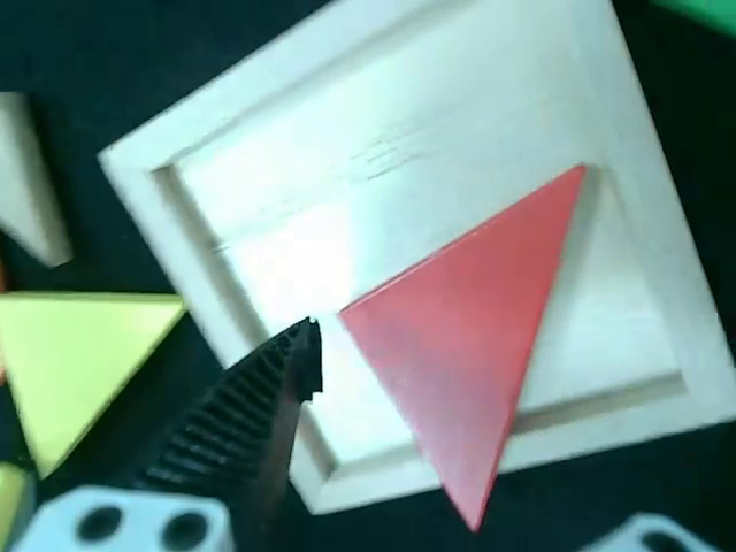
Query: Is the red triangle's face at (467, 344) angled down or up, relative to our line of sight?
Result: down
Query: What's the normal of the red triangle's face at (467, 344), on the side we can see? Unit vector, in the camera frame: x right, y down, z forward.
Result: [-0.27, 0.32, -0.91]
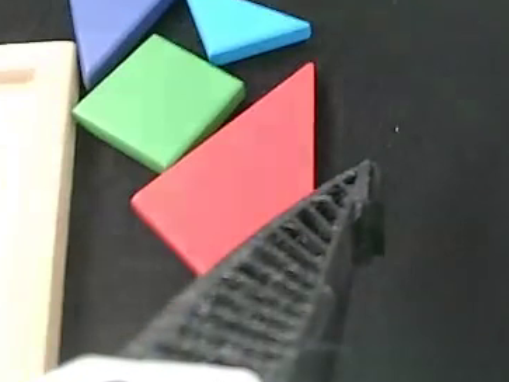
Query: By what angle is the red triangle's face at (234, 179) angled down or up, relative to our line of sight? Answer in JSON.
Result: {"direction": "up", "degrees": 21}
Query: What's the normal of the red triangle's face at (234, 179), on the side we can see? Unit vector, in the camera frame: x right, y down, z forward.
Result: [-0.11, -0.34, -0.94]
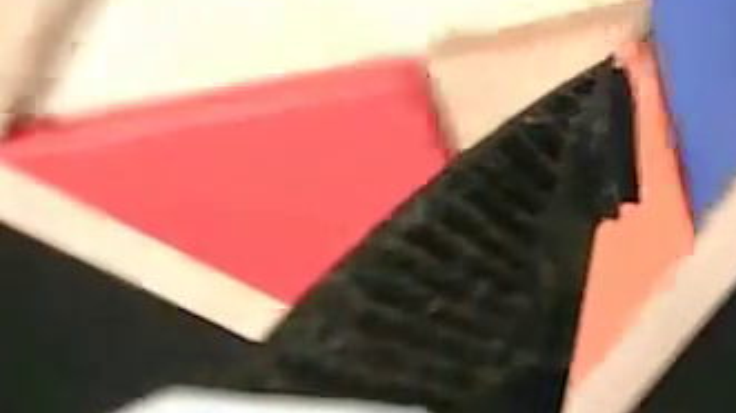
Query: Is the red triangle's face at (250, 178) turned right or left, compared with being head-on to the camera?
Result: left
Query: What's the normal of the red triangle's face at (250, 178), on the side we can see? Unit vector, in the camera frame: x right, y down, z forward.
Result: [-0.21, 0.58, -0.79]
